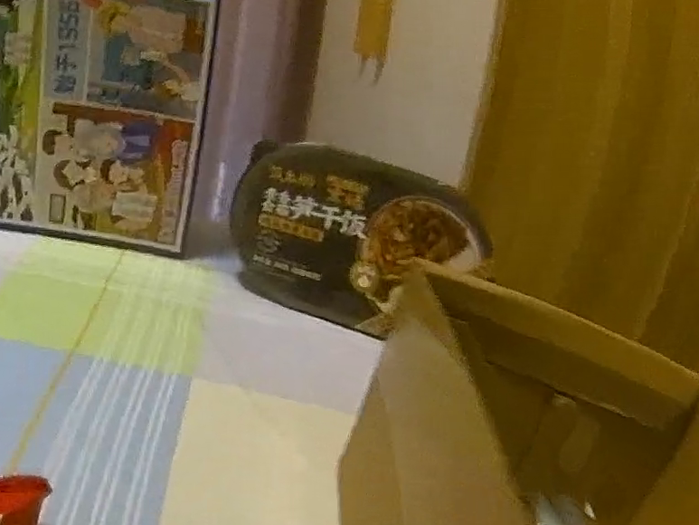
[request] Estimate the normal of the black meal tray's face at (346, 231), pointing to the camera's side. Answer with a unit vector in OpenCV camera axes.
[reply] (0.06, 0.08, -0.99)
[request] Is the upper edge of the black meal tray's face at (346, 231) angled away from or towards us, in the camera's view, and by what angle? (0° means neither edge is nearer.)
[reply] towards by 2 degrees
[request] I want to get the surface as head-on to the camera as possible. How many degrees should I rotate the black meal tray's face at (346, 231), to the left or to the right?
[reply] turn it left by 3 degrees
